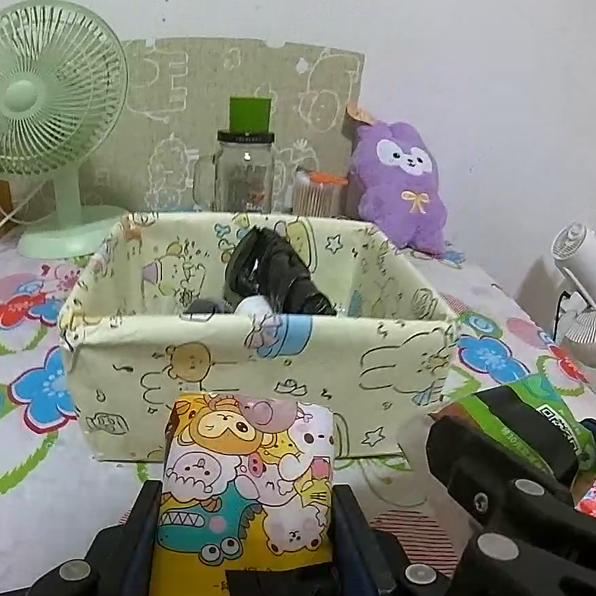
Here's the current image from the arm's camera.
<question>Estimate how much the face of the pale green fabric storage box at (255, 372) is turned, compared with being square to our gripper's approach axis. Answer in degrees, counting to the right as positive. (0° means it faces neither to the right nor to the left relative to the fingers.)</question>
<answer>5</answer>
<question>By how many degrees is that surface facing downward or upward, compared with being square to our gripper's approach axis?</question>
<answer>25° downward.</answer>
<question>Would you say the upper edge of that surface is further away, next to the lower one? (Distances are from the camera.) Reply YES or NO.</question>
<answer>NO</answer>
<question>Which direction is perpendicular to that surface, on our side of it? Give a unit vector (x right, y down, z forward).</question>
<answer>(0.19, 0.48, -0.86)</answer>
